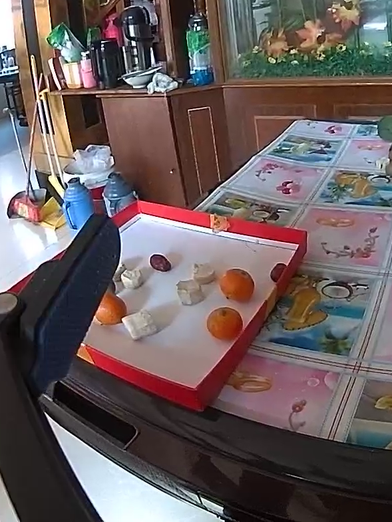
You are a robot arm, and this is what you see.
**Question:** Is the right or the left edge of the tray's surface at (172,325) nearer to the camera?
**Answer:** right

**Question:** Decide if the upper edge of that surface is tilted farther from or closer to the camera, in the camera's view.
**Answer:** farther

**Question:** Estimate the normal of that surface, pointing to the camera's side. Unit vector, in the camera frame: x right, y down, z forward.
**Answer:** [-0.12, -0.82, -0.56]

